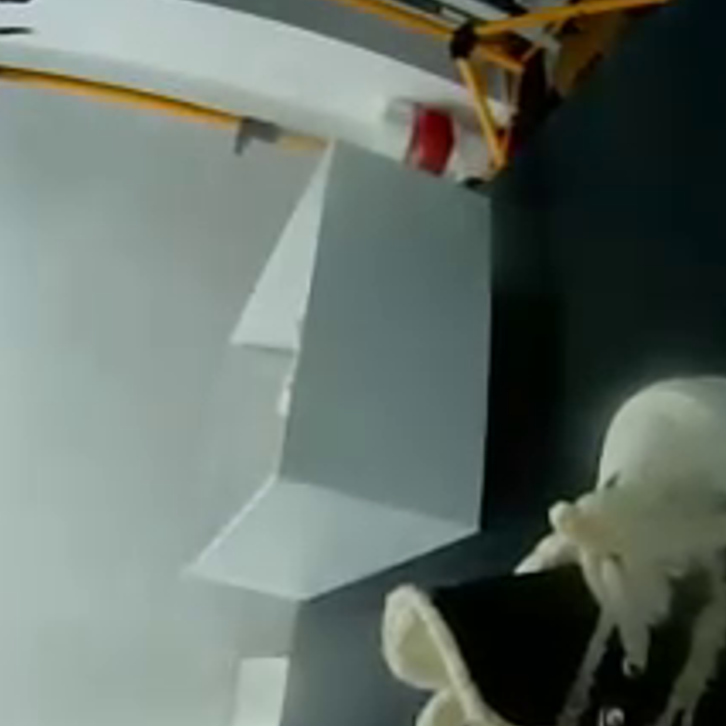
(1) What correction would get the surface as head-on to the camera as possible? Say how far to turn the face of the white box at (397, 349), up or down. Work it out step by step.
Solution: Normal (right, down, forward): (0.40, -0.41, -0.82)
Result: turn it 28 degrees down
